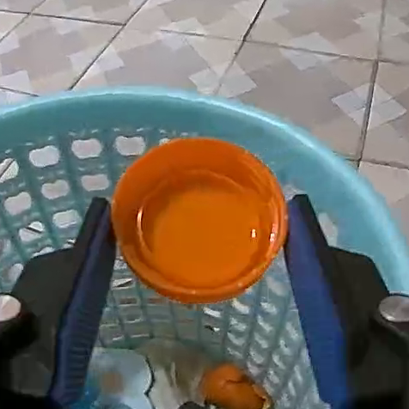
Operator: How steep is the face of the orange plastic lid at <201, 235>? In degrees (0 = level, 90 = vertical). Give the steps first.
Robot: Normal (right, down, forward): [0.02, -0.34, -0.94]
Up: [-0.07, -0.63, -0.78]
Result: 20 degrees.
